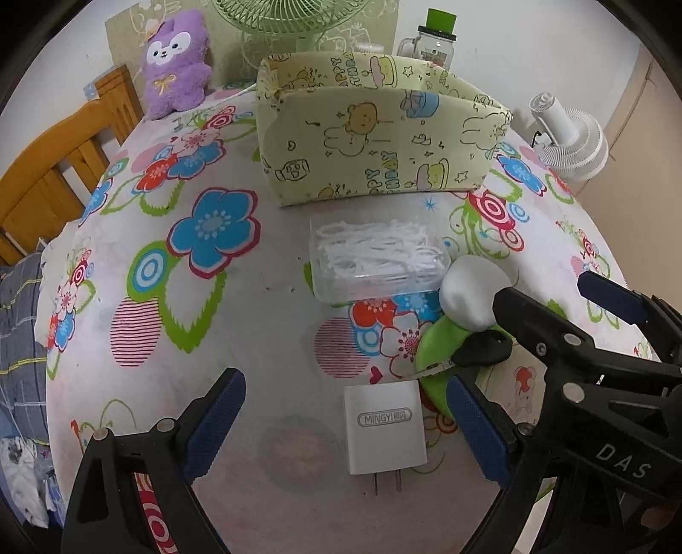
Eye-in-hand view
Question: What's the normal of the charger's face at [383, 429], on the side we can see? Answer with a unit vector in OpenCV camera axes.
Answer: x=0.06, y=-0.51, z=-0.86

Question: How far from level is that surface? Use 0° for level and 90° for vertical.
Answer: 1 degree

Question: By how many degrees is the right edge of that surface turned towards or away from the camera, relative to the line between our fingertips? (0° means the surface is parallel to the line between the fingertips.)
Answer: 3 degrees away

